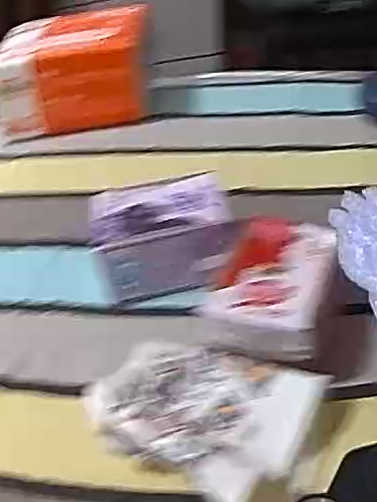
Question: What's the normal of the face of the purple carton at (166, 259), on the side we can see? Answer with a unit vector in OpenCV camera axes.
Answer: [0.12, 0.55, -0.82]

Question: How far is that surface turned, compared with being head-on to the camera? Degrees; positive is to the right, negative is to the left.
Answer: 6

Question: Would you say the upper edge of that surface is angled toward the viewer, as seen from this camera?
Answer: Yes

